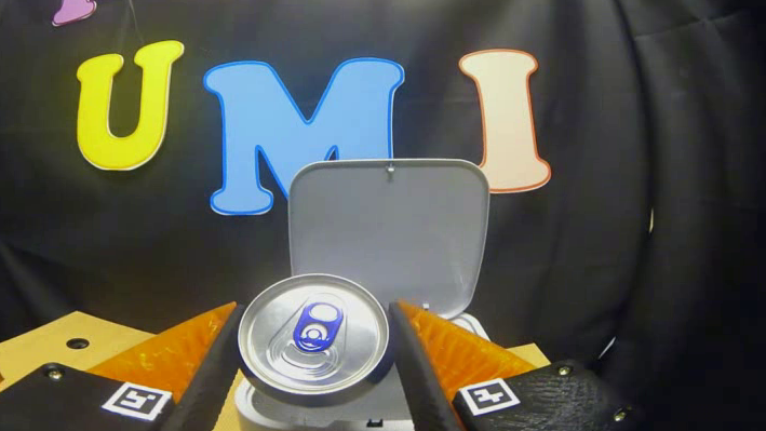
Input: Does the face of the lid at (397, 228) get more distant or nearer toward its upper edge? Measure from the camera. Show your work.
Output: Normal (right, down, forward): x=0.05, y=0.31, z=-0.95
Result: nearer
